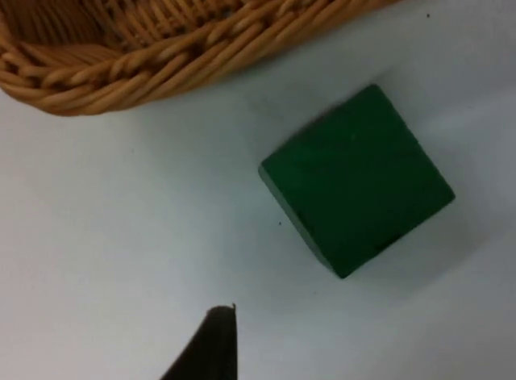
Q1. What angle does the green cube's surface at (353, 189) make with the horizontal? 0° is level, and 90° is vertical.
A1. 3°

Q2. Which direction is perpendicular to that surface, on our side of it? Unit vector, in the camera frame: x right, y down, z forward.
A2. (-0.01, -0.09, -1.00)

